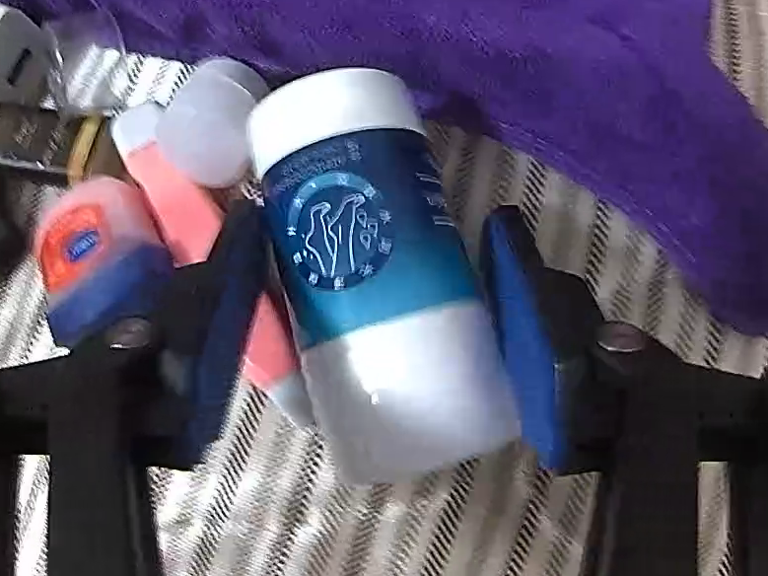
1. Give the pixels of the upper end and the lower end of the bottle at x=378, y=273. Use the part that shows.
x=322, y=72 and x=438, y=469
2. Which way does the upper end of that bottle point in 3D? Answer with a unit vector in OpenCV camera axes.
(-0.27, -0.96, 0.09)
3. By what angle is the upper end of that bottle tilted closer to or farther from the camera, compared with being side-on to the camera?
8° farther
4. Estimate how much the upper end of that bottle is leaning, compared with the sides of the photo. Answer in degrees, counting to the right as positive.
-16
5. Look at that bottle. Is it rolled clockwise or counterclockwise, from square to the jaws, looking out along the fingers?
CCW
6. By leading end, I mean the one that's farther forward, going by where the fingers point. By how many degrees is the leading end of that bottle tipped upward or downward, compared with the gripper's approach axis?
48° up
